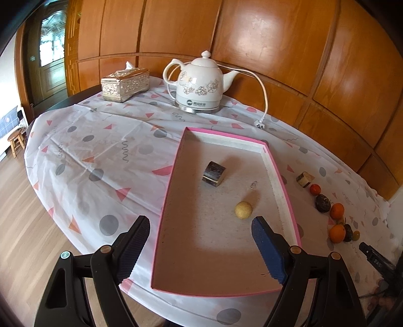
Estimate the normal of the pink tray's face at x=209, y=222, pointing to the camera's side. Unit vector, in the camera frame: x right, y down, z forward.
x=0.17, y=-0.72, z=-0.67
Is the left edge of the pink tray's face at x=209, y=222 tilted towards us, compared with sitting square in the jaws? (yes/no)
yes
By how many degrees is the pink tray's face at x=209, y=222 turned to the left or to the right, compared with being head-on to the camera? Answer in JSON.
{"direction": "right", "degrees": 14}
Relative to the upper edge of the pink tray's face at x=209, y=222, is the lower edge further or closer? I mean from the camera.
closer
